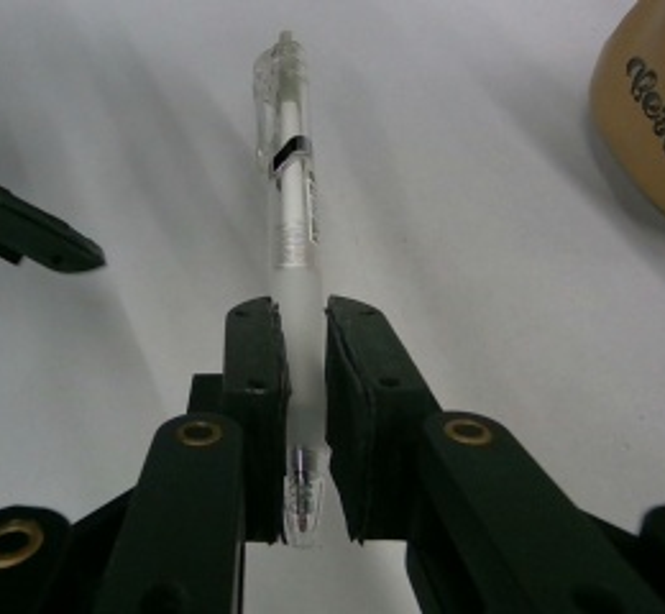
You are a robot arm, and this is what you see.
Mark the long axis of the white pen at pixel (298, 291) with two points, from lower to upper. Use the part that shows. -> (316, 546) and (278, 32)
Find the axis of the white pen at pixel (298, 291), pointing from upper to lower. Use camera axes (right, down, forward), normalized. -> (0.09, 0.89, -0.45)
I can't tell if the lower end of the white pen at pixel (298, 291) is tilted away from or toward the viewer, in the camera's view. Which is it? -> toward
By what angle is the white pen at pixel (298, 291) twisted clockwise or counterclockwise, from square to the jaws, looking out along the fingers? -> CCW by 2 degrees
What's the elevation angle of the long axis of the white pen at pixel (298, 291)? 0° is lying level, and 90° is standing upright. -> 3 degrees
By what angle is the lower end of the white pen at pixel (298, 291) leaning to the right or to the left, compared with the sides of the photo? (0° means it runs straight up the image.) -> right by 4 degrees
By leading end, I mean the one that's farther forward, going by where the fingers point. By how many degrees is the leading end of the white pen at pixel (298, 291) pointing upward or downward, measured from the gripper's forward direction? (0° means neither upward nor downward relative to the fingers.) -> up by 46 degrees
